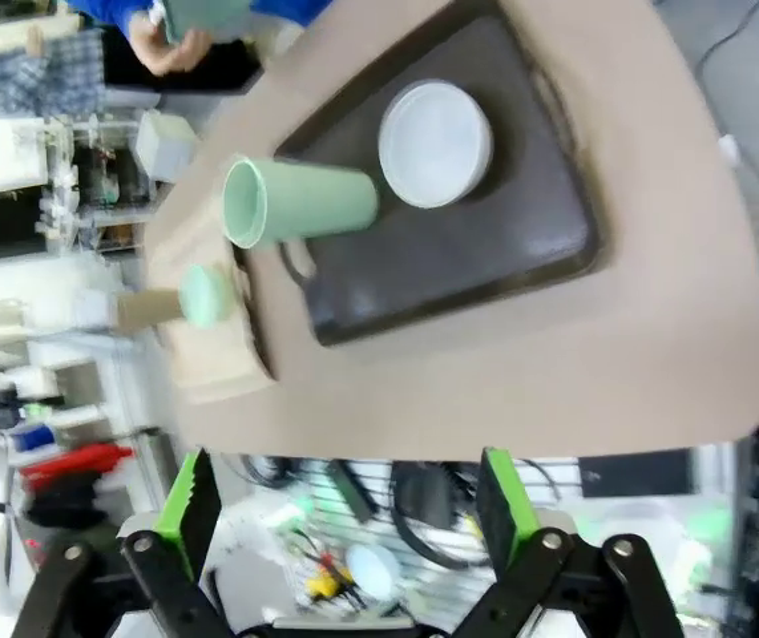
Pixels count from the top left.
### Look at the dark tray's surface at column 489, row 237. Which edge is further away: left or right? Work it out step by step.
Normal (right, down, forward): x=-0.69, y=0.15, z=-0.70
Result: The left edge.

